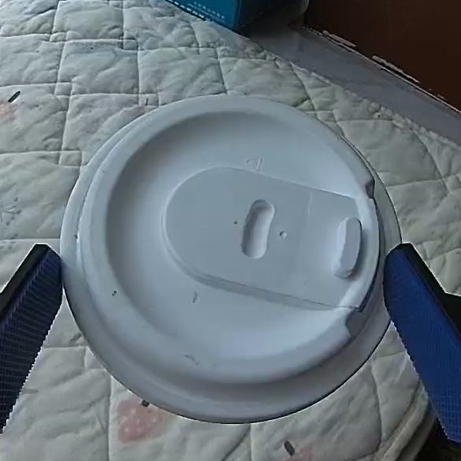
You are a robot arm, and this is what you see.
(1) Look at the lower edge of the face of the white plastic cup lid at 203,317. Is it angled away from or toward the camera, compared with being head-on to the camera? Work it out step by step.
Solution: Normal (right, down, forward): (0.07, -0.33, -0.94)
Result: Toward the camera.
